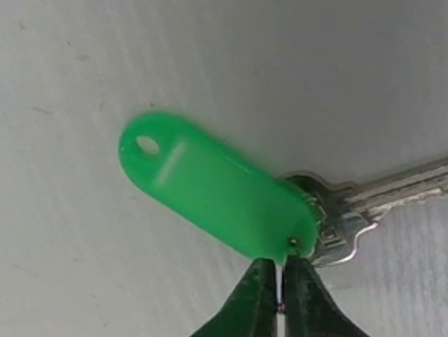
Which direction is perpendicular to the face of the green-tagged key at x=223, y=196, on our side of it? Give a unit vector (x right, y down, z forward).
x=-0.32, y=0.48, z=-0.82
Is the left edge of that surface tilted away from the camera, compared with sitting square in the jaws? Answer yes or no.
Yes
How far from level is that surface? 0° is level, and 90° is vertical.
7°
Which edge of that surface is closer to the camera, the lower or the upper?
Upper
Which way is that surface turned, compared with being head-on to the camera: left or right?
Left
